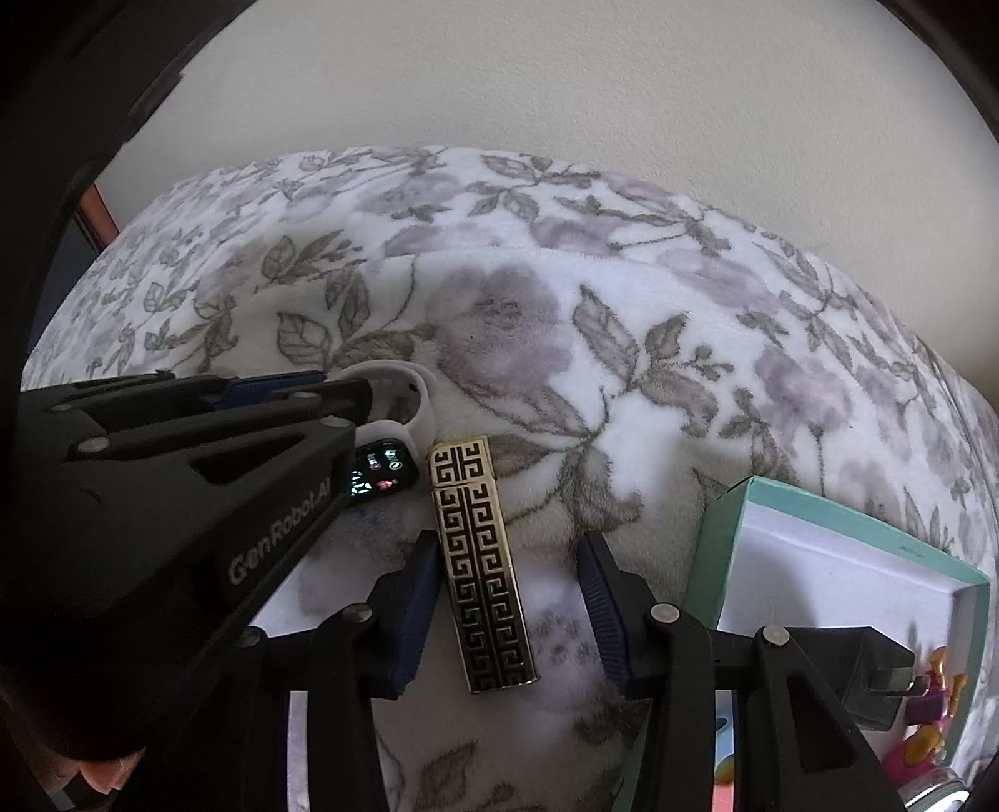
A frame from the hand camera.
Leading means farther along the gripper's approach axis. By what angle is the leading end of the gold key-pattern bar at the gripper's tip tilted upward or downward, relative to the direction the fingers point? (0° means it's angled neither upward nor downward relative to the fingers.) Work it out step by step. Ends: upper (x=458, y=439); lower (x=501, y=688)
Axis, lower to upper (right, down, forward): (-0.17, -0.85, 0.49)
Fingers: (0.02, -0.17, 0.99)
Result: 50° up
